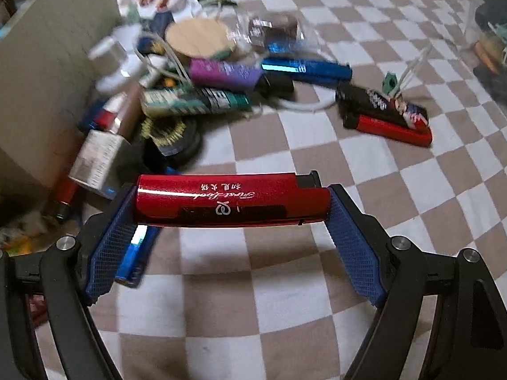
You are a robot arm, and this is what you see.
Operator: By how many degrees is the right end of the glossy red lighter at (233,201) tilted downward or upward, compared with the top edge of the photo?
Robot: 0 degrees.
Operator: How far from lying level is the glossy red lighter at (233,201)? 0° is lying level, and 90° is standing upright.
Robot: 1 degree.
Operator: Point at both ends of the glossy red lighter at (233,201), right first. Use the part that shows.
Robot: (330,198) and (136,197)
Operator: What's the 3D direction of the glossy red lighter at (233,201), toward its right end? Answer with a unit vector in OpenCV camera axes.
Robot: x=1.00, y=-0.01, z=0.07
